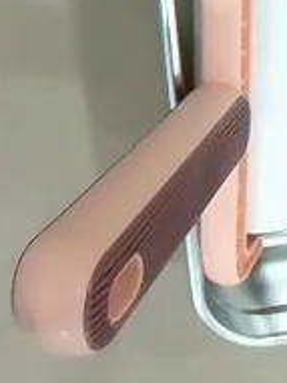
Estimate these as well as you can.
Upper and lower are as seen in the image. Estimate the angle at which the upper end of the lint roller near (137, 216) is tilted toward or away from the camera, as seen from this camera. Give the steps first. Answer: Ends: upper (240, 93); lower (31, 338)
Axis, lower to upper (right, down, forward): [0.41, -0.47, 0.78]
Result: 53° away
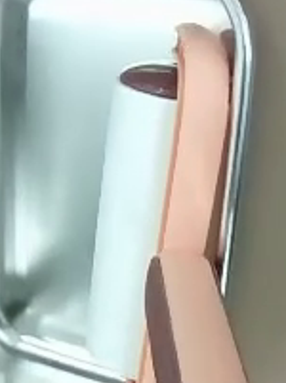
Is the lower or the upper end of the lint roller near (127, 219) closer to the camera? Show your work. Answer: Ends: lower (107, 375); upper (147, 62)
Axis, upper to lower (right, down, forward): [-0.12, 0.93, 0.33]
Result: Upper
